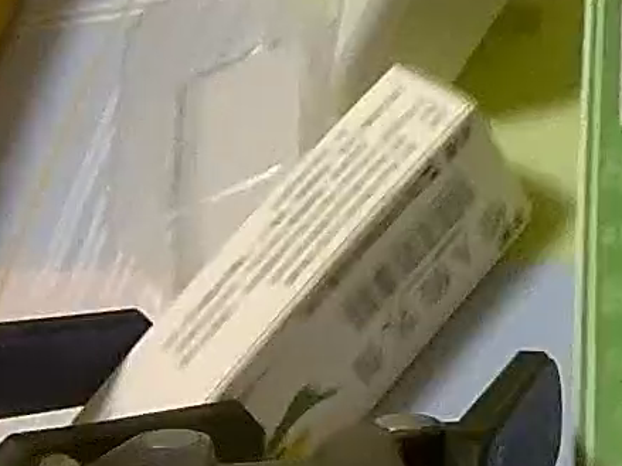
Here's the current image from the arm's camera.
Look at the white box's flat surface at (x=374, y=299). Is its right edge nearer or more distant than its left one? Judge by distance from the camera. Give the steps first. Normal (right, down, forward): [0.55, 0.37, -0.75]
Result: more distant
